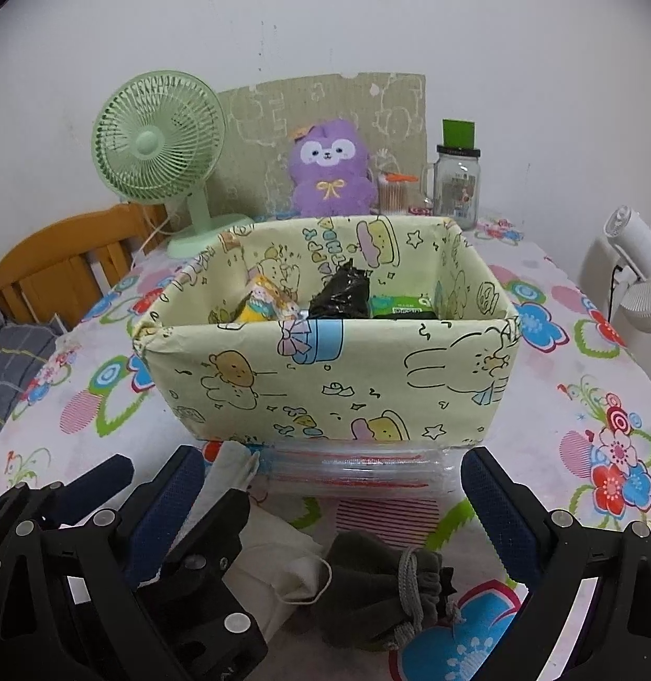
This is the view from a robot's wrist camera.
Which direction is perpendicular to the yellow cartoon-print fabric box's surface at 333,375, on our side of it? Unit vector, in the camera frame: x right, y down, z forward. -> x=-0.07, y=0.63, z=-0.77
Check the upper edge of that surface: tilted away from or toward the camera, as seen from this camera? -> toward
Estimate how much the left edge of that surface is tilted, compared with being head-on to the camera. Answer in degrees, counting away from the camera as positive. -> 4
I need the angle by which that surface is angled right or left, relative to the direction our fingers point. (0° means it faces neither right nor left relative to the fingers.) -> 4 deg left
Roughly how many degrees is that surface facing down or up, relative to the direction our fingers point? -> 28 deg down
